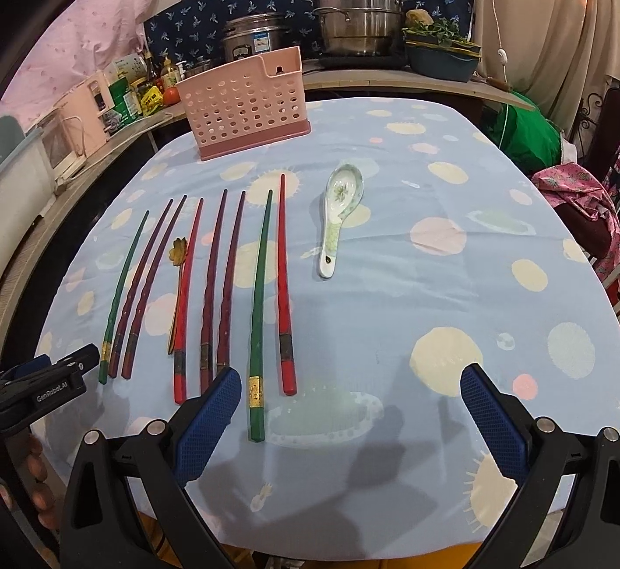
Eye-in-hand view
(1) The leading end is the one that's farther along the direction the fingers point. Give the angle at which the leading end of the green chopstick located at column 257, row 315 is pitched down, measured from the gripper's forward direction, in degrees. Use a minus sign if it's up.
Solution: -39
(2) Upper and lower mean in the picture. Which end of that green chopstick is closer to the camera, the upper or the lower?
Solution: the lower end
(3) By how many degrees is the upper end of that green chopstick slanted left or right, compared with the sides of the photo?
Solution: 3 deg right
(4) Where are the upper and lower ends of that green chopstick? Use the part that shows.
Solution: column 270, row 190 and column 258, row 441
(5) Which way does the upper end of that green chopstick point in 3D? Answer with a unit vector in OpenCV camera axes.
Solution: x=-0.05, y=-0.78, z=0.63
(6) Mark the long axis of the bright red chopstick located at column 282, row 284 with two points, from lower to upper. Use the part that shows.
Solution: column 290, row 395 and column 282, row 173
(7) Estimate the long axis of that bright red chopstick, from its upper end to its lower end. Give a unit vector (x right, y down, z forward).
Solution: x=0.09, y=0.77, z=-0.63
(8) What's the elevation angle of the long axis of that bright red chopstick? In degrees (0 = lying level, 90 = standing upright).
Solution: 1 deg
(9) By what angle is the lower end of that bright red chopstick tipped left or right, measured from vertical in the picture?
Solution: 2 deg right
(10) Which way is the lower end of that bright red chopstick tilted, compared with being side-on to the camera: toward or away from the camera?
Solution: toward the camera
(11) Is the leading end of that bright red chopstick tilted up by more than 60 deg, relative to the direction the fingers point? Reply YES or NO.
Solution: NO
